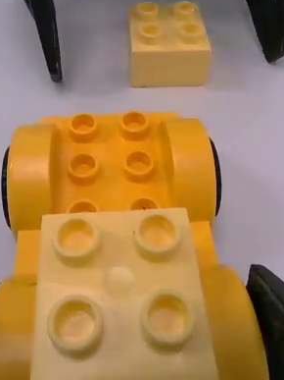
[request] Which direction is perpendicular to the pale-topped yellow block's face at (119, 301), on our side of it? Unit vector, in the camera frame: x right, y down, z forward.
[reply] [0.03, -0.55, -0.83]
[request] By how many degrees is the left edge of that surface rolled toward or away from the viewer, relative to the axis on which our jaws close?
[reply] 0°
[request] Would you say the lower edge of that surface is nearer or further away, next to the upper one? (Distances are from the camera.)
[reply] Nearer
